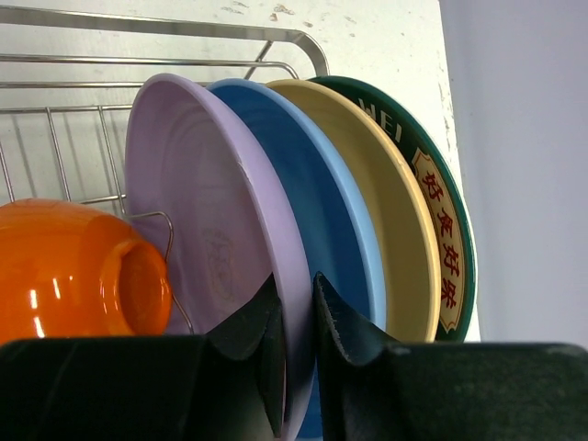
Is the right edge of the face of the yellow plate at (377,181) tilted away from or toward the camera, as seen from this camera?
Toward
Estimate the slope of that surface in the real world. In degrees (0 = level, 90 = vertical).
75 degrees
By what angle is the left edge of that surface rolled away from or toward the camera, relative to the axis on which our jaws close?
44 degrees away
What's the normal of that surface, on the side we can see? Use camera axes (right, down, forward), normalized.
(-0.71, 0.17, -0.69)
